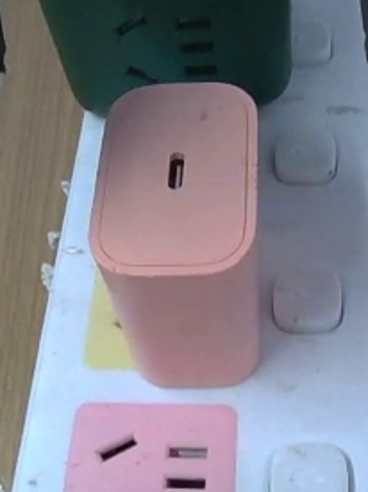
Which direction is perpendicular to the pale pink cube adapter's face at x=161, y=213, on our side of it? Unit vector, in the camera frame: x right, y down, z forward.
x=-0.10, y=-0.59, z=-0.80

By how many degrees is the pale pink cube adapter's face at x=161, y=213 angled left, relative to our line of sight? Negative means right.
10

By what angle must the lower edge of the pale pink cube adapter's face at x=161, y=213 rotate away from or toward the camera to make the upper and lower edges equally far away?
Turn it away from the camera by 39 degrees

